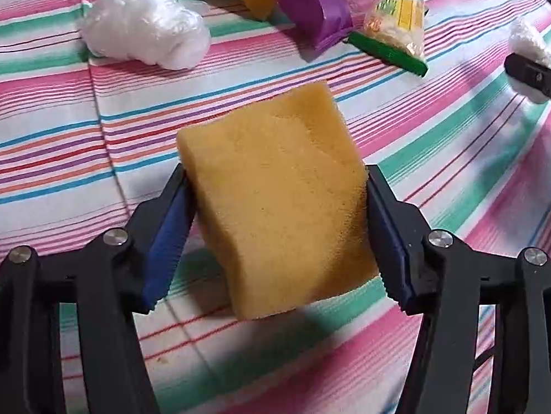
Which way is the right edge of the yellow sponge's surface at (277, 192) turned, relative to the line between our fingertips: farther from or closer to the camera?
farther
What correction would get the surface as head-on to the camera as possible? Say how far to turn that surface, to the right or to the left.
turn it 10 degrees left
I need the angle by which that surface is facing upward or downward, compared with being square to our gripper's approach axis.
43 degrees up
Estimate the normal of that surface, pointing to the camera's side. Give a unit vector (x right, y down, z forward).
x=0.17, y=-0.10, z=-0.98
